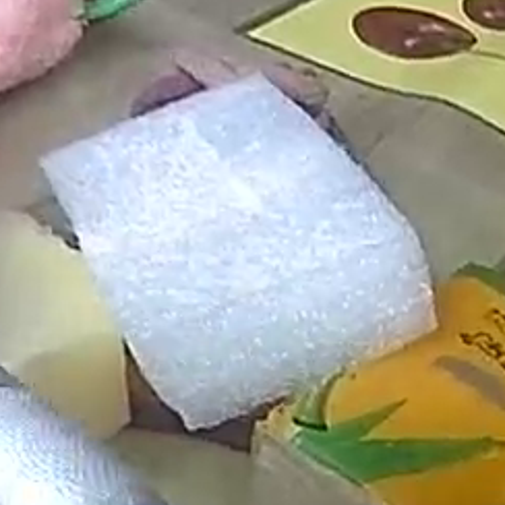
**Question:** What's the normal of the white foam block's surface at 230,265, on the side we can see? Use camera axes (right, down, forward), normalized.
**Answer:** (-0.05, -0.67, -0.74)

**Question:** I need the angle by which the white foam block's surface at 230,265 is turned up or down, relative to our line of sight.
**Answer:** 41° up

